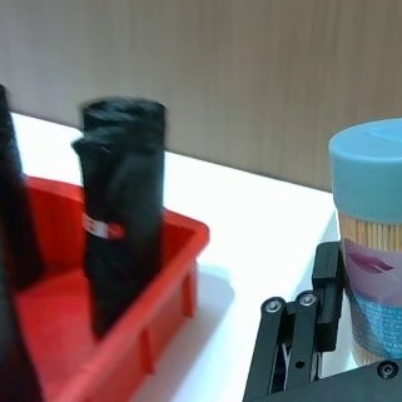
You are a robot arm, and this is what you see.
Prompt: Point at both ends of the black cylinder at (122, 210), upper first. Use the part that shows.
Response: (124, 98) and (121, 332)

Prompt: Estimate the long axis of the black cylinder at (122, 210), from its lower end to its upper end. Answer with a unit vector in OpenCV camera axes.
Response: x=0.03, y=-0.85, z=-0.53

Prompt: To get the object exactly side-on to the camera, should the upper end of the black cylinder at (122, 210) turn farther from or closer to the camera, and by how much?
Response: Turn it farther from the camera by 34°

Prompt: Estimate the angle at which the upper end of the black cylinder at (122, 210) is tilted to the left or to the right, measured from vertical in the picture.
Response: Right by 1°

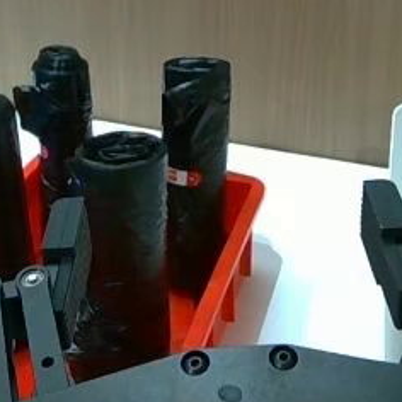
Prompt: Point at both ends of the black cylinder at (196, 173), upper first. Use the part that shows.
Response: (200, 58) and (192, 297)

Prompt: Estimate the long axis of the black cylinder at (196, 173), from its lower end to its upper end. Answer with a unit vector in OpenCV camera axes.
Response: x=0.03, y=-0.88, z=-0.48

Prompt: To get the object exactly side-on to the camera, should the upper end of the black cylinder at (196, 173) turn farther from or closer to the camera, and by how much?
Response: Turn it farther from the camera by 27°

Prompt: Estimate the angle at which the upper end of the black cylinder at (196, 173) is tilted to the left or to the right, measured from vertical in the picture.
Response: Right by 2°

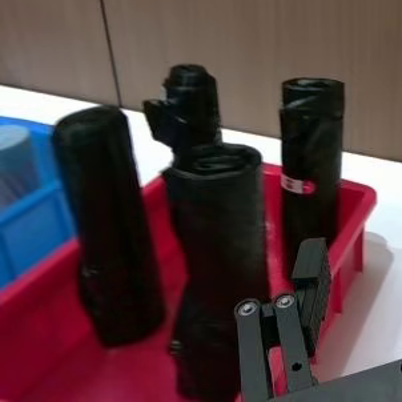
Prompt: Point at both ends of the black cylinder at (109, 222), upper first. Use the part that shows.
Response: (85, 109) and (135, 340)

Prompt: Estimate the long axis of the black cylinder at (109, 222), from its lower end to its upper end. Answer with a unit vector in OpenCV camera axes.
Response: x=-0.15, y=-0.85, z=-0.51

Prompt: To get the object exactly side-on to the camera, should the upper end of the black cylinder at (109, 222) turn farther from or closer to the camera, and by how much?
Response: Turn it farther from the camera by 32°

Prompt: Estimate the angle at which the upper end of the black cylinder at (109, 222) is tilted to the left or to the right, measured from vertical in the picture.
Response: Left by 12°

